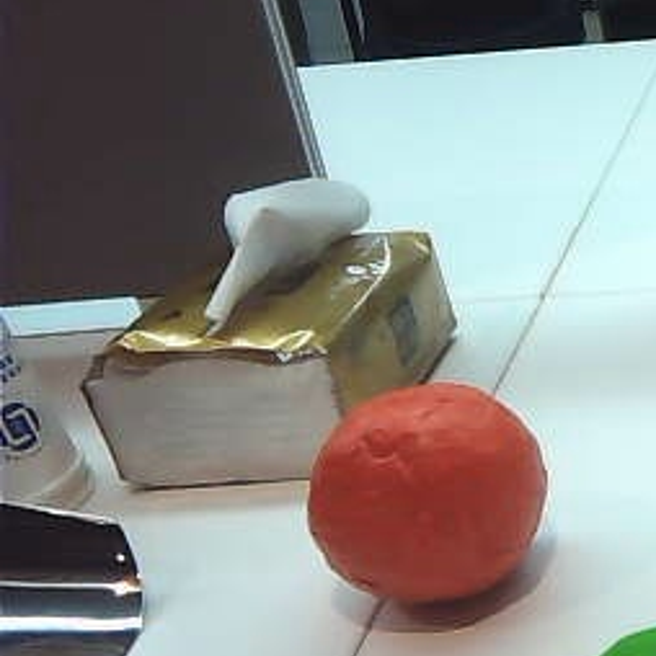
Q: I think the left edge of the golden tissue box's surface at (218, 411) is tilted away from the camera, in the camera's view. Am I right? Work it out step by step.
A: Normal (right, down, forward): [-0.38, 0.41, -0.83]
Result: yes
